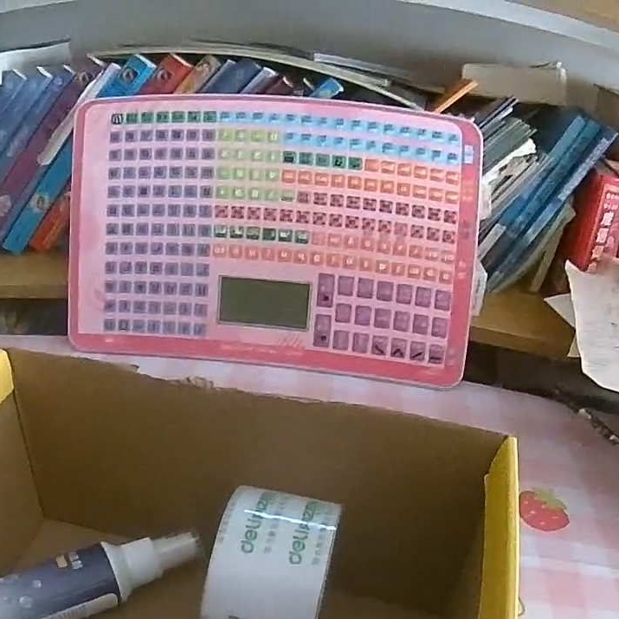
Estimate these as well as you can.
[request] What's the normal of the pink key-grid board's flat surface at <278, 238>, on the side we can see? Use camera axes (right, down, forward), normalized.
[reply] x=-0.04, y=0.03, z=-1.00
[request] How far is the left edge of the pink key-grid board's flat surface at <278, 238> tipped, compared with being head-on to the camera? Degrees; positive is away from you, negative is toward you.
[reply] 5
